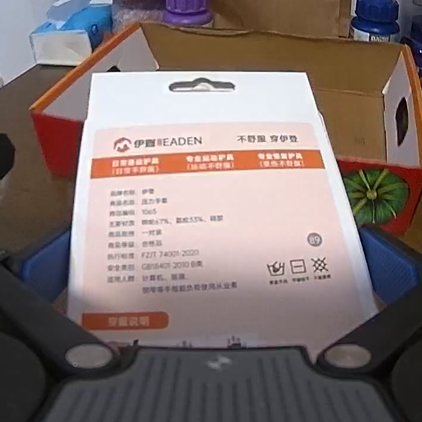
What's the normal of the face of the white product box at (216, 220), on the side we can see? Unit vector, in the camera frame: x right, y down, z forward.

x=0.04, y=-0.49, z=-0.87

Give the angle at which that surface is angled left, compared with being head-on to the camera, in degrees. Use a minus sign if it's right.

-3

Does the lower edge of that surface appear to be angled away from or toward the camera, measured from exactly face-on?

Toward.

